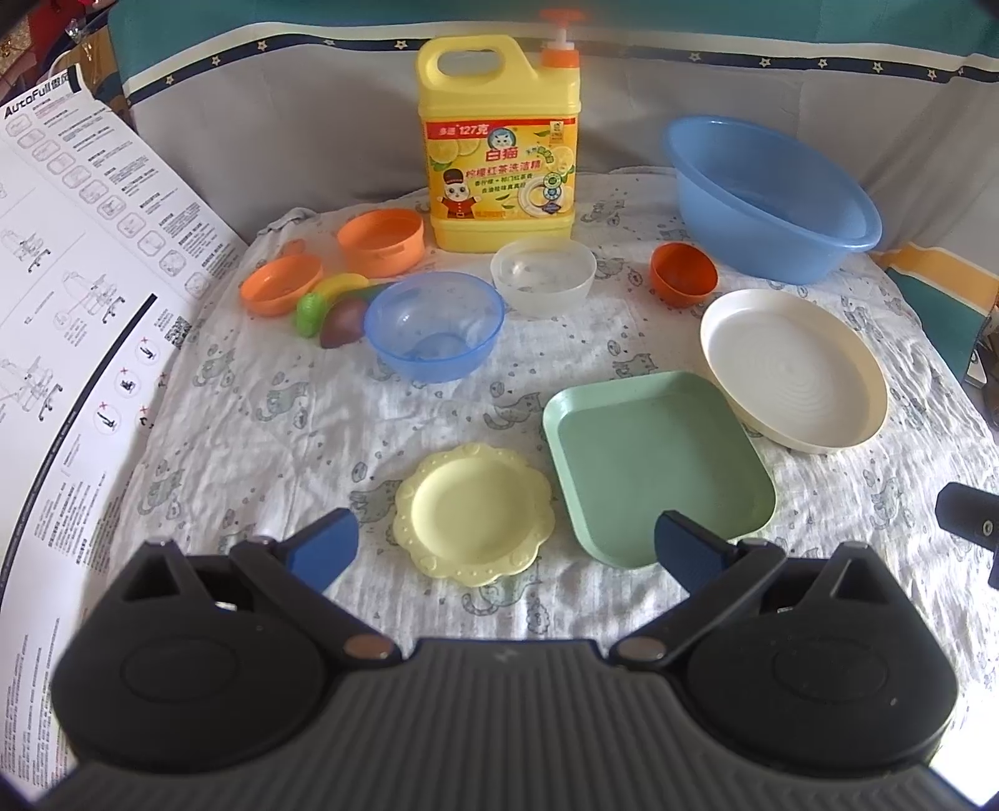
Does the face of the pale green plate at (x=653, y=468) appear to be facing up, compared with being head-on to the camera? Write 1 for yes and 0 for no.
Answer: 1
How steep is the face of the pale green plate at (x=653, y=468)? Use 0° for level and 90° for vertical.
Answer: 1°
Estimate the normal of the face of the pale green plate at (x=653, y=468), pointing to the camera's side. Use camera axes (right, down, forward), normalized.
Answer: [-0.05, -0.63, -0.78]
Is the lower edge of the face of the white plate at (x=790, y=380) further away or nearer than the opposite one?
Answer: nearer
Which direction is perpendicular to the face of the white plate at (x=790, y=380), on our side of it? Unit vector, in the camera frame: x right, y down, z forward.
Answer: [-0.06, -0.63, -0.78]
